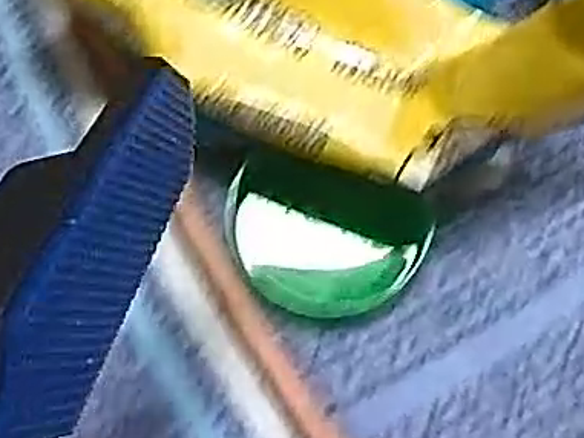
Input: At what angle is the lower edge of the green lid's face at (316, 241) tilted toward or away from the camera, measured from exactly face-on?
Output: toward by 8 degrees
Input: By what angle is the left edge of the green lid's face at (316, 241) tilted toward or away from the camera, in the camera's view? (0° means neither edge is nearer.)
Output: toward by 1 degree
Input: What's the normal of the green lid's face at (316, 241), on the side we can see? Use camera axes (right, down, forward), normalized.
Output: x=-0.01, y=-0.16, z=-0.99
